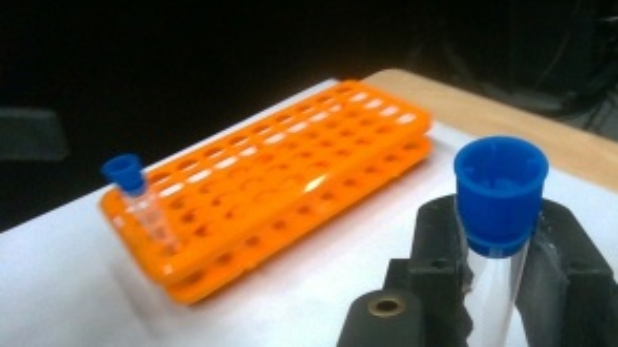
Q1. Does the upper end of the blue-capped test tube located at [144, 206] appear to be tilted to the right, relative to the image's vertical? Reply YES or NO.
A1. NO

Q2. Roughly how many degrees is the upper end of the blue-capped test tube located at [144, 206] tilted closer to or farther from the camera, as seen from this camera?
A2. 37° closer

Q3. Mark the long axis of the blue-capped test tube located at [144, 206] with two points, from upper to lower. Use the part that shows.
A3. [114, 157] and [172, 252]

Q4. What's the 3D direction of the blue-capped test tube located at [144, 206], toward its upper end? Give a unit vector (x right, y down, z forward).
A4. [-0.17, -0.76, -0.63]

